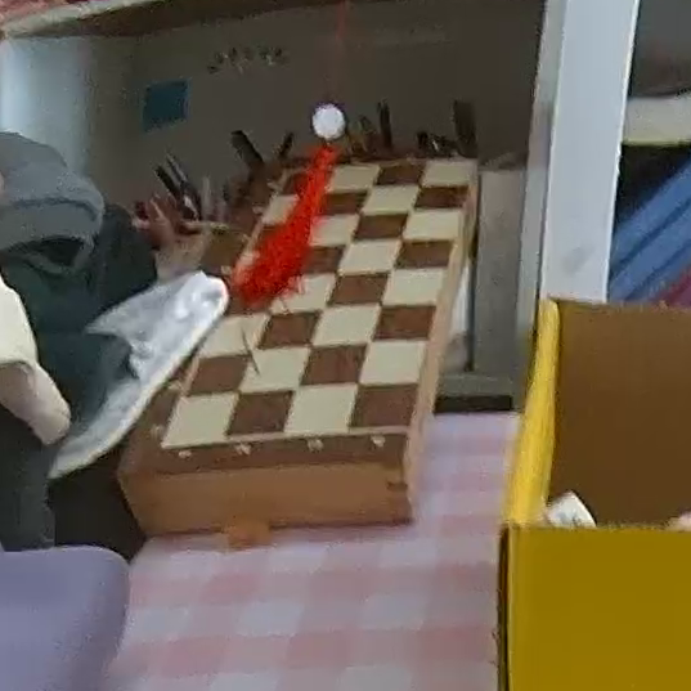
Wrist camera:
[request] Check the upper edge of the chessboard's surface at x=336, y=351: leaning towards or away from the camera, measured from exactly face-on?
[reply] away from the camera
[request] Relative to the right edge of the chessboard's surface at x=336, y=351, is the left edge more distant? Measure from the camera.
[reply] yep
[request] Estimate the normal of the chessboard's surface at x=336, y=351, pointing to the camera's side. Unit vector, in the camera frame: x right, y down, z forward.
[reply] [-0.15, -0.76, -0.63]
